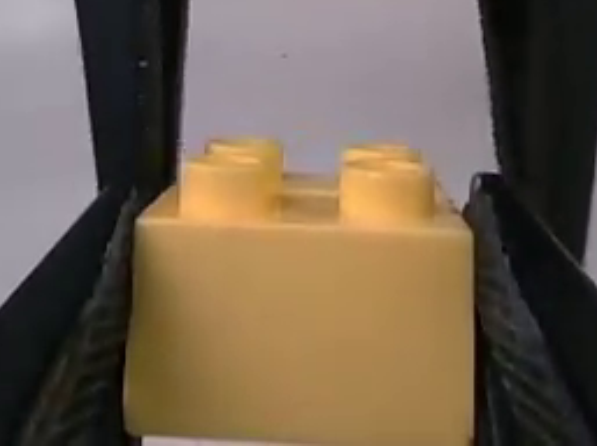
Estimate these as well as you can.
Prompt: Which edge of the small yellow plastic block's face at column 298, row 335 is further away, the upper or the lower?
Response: Lower.

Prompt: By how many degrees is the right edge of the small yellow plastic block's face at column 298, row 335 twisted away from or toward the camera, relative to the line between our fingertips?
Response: 2° toward.

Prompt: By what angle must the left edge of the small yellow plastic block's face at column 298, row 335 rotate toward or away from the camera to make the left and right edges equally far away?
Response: Turn it 3° toward the camera.

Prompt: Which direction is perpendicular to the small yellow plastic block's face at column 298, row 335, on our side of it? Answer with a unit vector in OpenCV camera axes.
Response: (-0.06, 0.22, -0.97)

